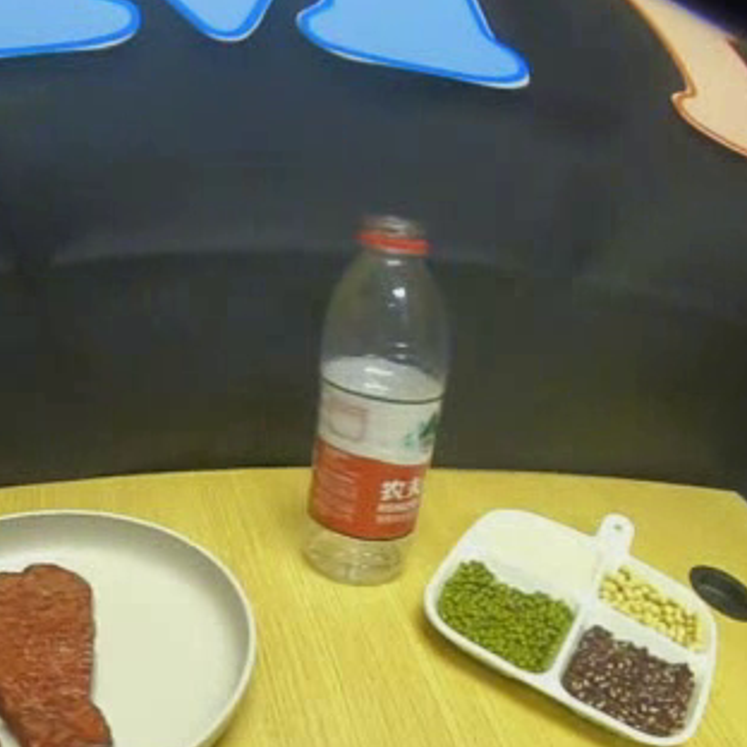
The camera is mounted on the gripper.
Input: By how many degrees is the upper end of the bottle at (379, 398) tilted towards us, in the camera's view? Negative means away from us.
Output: 14
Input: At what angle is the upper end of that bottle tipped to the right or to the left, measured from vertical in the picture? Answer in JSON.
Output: {"direction": "right", "degrees": 6}
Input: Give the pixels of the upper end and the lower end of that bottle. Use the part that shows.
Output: (390, 216) and (350, 583)
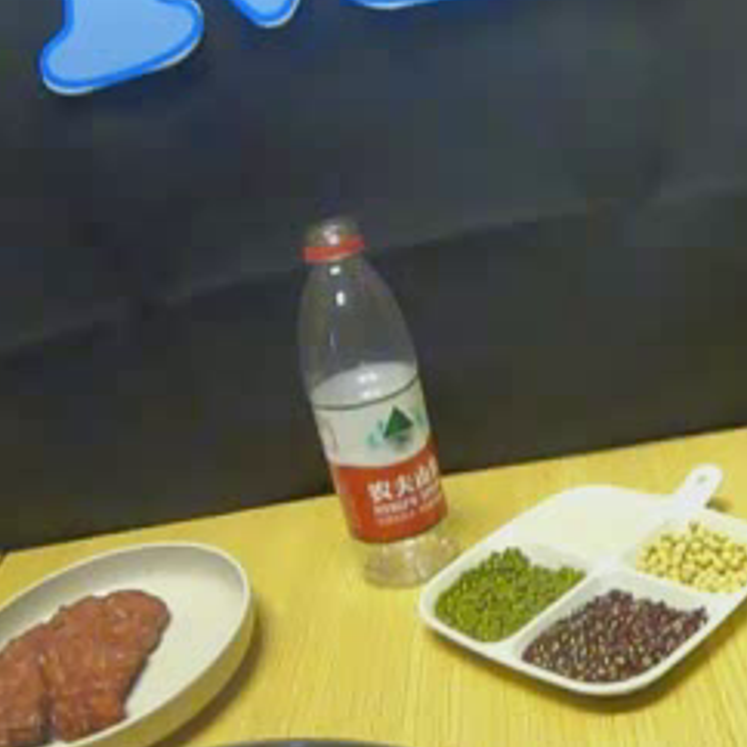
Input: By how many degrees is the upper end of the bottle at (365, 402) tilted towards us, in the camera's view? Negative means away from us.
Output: 12
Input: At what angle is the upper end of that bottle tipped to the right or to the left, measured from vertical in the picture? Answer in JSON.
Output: {"direction": "left", "degrees": 13}
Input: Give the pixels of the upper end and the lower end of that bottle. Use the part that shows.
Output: (325, 219) and (413, 584)
